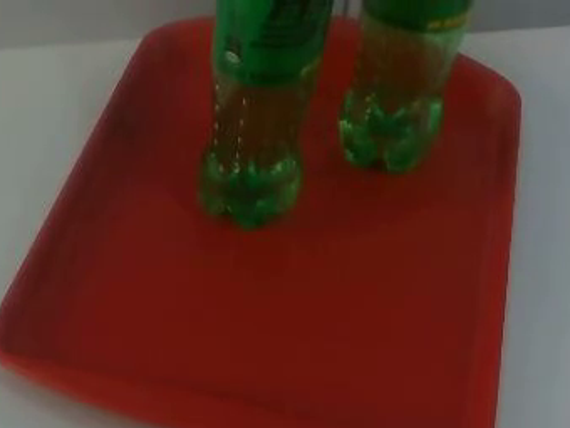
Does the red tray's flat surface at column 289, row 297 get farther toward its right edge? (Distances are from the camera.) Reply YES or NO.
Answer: YES
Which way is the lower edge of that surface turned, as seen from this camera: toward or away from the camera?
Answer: toward
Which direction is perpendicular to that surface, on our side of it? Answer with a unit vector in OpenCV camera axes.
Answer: [0.14, -0.78, -0.62]
